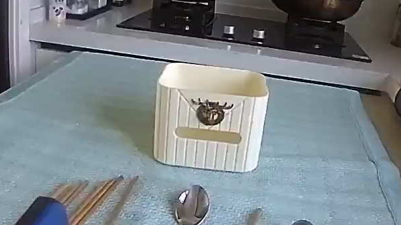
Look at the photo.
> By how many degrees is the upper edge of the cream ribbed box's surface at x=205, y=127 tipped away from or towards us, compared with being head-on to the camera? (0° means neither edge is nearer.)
towards by 26°
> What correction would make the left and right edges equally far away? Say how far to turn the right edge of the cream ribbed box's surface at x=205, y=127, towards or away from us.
turn it away from us by 4°
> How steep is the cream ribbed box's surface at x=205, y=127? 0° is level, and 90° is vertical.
89°
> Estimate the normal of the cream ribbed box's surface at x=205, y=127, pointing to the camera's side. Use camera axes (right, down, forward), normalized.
(-0.08, 0.40, -0.91)
